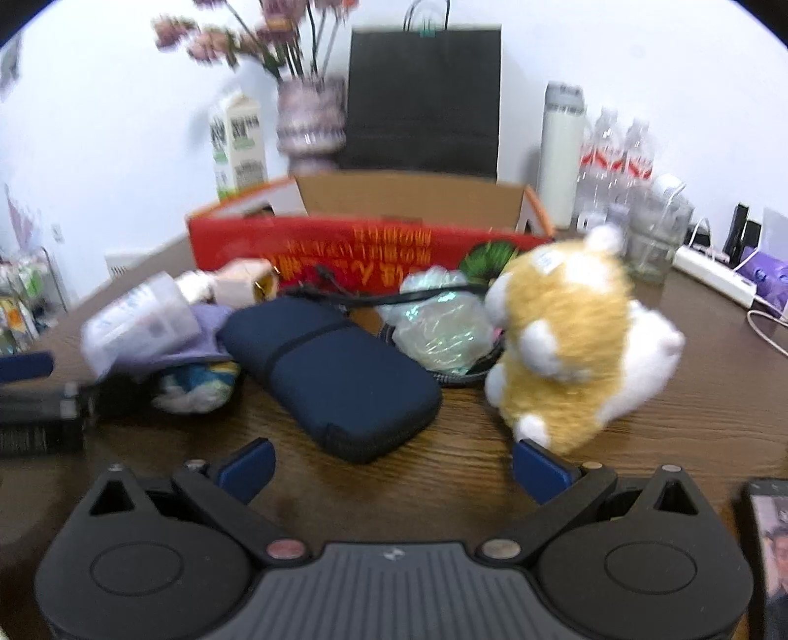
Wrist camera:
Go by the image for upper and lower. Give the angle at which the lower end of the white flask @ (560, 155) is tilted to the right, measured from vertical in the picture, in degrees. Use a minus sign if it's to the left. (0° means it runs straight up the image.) -4
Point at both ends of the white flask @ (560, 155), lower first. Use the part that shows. (552, 227) and (564, 83)
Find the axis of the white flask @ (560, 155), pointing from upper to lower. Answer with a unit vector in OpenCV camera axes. [0.01, 0.88, 0.48]
